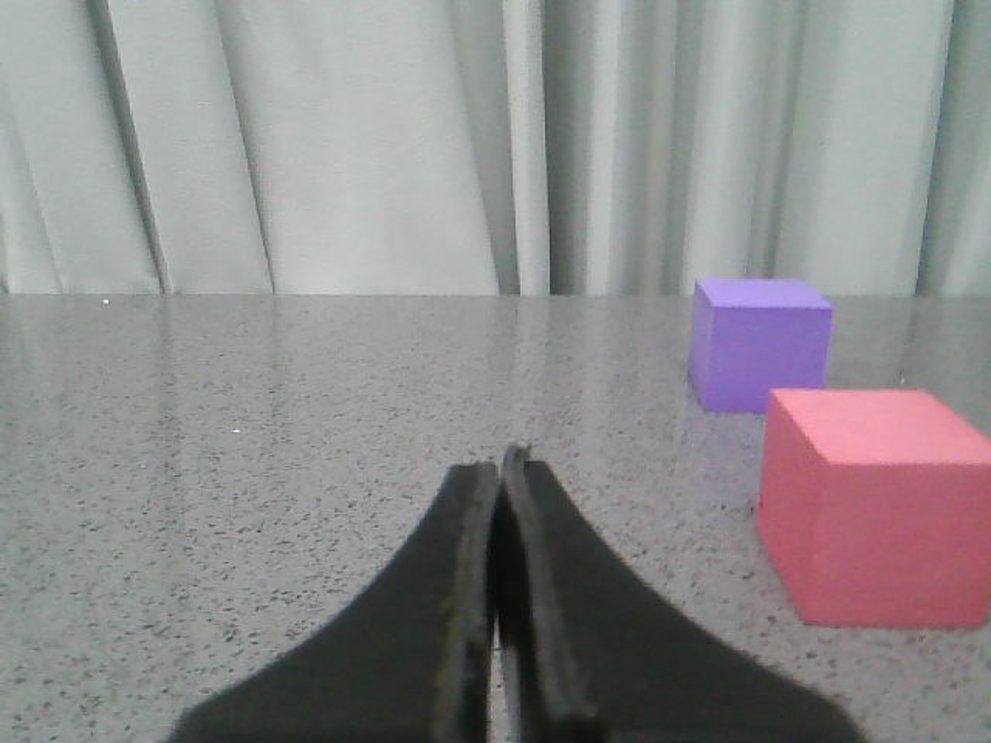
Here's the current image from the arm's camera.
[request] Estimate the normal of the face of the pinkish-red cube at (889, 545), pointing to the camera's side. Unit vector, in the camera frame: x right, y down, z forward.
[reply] (-0.07, 0.36, -0.93)
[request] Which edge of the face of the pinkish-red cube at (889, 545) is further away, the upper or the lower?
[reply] the lower edge
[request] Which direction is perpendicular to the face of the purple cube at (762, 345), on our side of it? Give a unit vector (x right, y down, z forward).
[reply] (-0.12, 0.35, -0.93)
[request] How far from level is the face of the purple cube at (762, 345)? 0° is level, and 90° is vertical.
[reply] 90 degrees
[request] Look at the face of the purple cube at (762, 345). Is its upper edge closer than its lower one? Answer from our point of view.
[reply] yes
